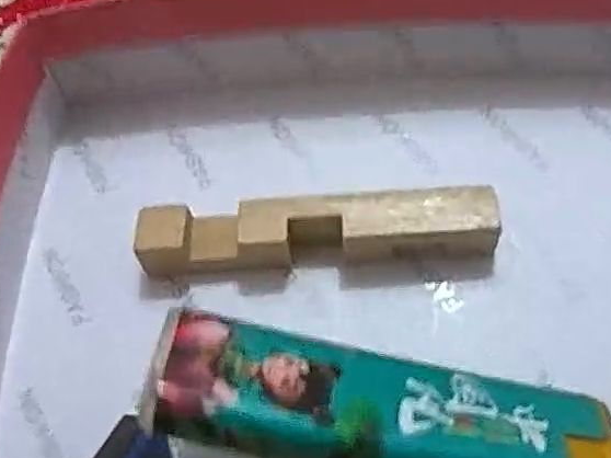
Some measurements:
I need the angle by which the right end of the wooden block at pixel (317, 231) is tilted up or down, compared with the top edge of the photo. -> up by 6°
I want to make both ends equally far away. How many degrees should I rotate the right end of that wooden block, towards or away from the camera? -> turn it away from the camera by 7°
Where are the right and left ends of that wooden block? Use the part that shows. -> (500, 212) and (135, 250)
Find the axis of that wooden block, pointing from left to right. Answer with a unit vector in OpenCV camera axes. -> x=0.99, y=-0.10, z=-0.12
